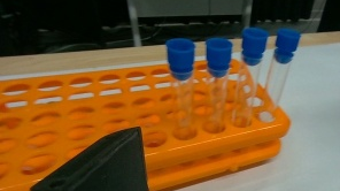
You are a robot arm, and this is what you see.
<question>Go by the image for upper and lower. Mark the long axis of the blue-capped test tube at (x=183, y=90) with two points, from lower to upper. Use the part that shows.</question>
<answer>(x=185, y=139) and (x=180, y=38)</answer>
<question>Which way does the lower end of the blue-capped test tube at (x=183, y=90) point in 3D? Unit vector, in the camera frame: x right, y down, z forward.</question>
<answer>[0.07, 0.76, 0.64]</answer>
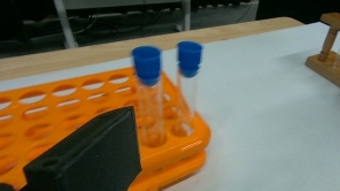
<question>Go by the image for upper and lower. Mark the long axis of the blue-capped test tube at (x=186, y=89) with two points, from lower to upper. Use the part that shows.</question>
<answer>(x=184, y=136) and (x=189, y=41)</answer>
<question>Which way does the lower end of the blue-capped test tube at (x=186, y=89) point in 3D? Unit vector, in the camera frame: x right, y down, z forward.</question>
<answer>[0.00, 0.81, 0.59]</answer>
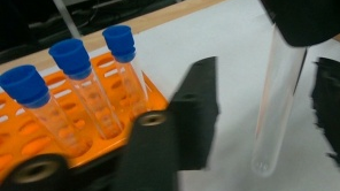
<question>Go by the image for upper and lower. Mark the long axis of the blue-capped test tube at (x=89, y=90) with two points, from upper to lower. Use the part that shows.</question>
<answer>(x=63, y=40) and (x=113, y=137)</answer>
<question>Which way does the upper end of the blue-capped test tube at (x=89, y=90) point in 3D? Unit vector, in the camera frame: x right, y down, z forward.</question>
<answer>[-0.17, -0.70, -0.69]</answer>
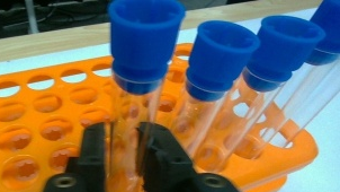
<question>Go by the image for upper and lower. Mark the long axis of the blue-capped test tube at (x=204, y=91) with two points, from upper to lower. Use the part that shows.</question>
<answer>(x=234, y=23) and (x=178, y=150)</answer>
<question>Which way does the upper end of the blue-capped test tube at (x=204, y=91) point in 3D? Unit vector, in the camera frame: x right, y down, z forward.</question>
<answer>[0.18, -0.69, -0.71]</answer>
